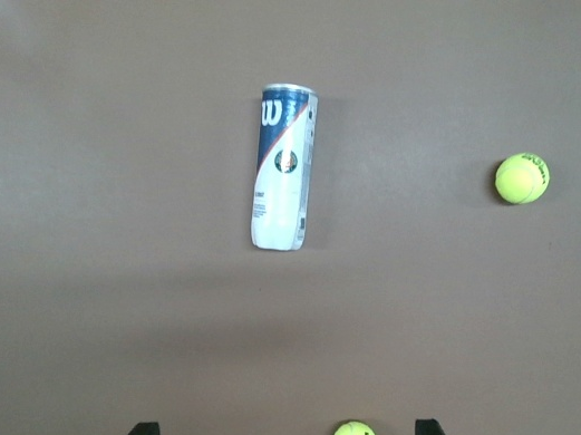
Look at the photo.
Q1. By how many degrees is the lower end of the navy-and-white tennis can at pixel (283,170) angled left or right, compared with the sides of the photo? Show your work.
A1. Ends: lower (276,250); upper (290,84)
Result: 5 degrees left.

